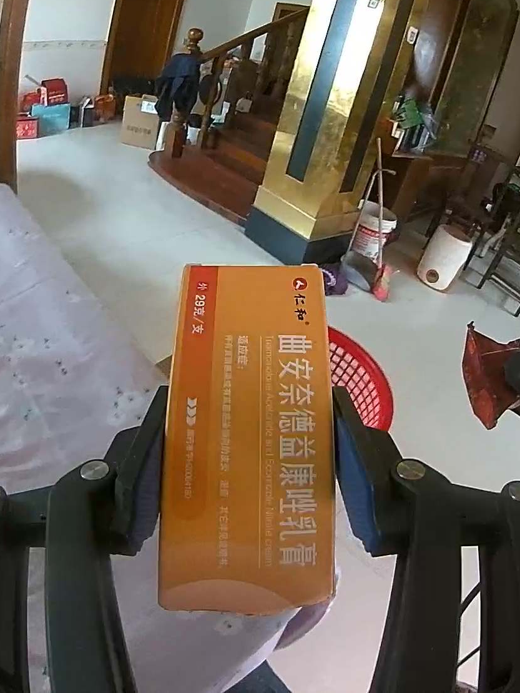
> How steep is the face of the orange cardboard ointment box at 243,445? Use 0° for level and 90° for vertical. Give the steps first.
Normal (right, down, forward): x=0.02, y=-0.34, z=-0.94
Up: x=0.19, y=-0.70, z=-0.69
Result: 27°
